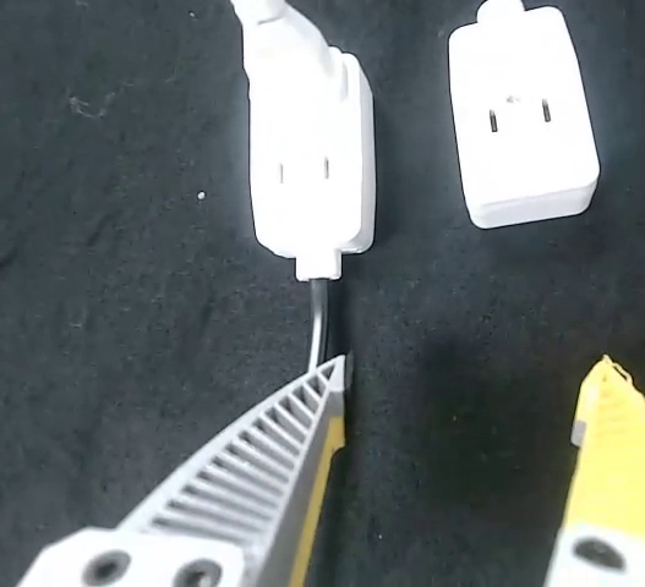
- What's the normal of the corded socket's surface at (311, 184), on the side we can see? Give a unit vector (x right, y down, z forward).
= (-0.25, -0.03, -0.97)
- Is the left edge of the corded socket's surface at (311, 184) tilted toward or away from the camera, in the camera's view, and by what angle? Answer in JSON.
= {"direction": "away", "degrees": 16}
